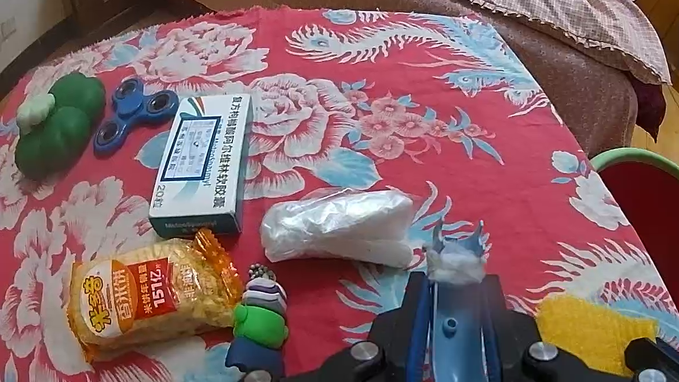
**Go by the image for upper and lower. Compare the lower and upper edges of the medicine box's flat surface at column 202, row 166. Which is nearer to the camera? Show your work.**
Normal (right, down, forward): [0.03, -0.59, -0.81]
Result: Lower.

